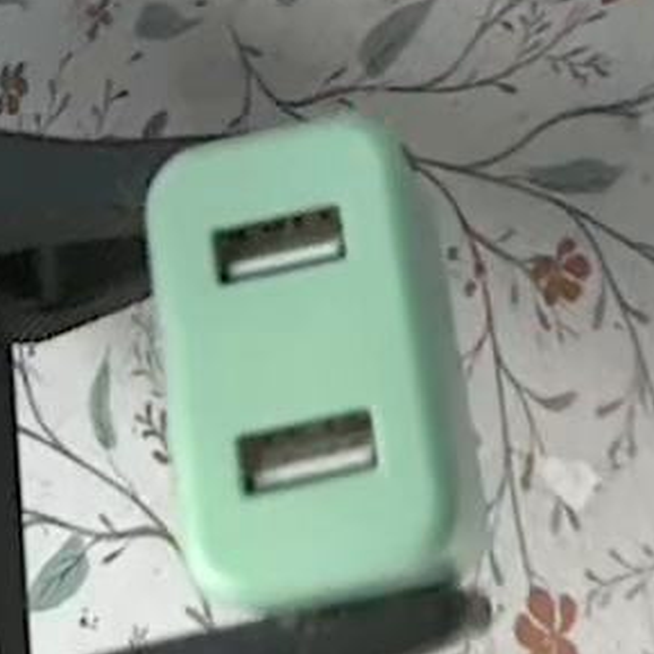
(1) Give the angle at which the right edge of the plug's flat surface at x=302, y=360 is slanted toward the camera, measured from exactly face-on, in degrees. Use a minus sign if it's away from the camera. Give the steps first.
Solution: Normal (right, down, forward): (-0.16, -0.13, -0.98)
Result: 10
